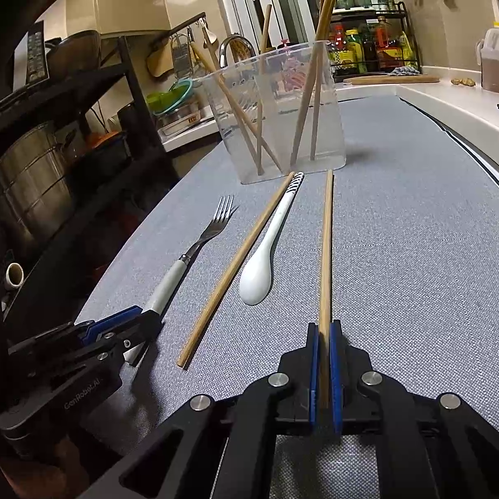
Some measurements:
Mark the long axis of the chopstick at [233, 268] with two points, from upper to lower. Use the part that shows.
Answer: [294, 173] and [181, 367]
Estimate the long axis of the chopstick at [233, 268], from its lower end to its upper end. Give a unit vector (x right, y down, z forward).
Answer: [0.40, -0.67, 0.63]
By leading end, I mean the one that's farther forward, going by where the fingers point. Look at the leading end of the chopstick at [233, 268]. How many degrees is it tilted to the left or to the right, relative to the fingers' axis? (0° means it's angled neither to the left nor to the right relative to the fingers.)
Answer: To the right by 14 deg
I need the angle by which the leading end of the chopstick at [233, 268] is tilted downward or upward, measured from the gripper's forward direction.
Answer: Upward by 32 deg
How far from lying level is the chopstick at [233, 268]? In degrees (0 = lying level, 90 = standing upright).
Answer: 1 deg
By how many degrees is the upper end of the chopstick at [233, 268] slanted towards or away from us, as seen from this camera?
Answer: Away from us by 42 deg
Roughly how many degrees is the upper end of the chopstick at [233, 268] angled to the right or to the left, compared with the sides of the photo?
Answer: To the right by 30 deg
